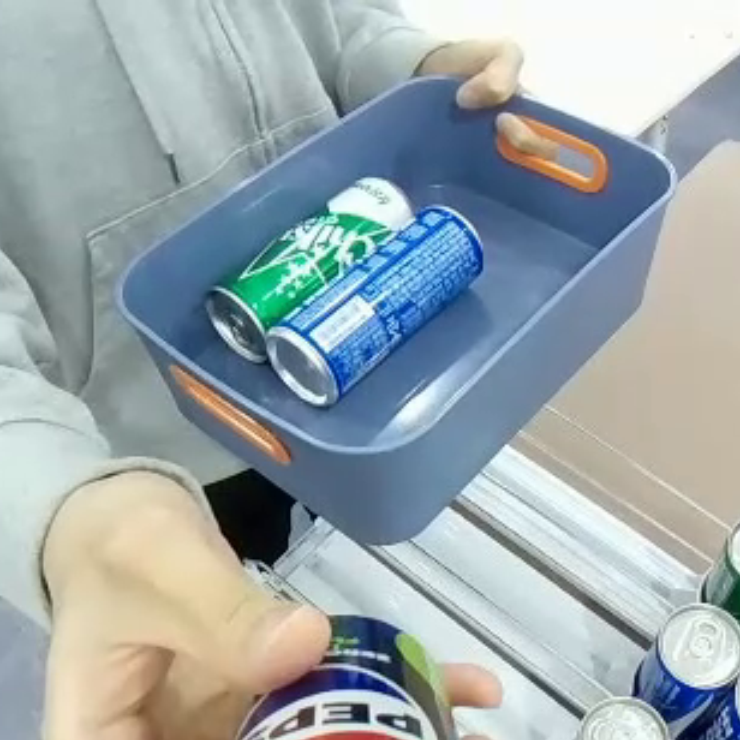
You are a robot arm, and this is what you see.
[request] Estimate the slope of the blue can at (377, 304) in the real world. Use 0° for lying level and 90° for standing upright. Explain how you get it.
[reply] Ends: right (472, 228); left (283, 382)
Axis, left to right (right, down, forward): [0.67, -0.59, 0.46]
Up: [-0.10, -0.64, -0.76]
Result: 3°
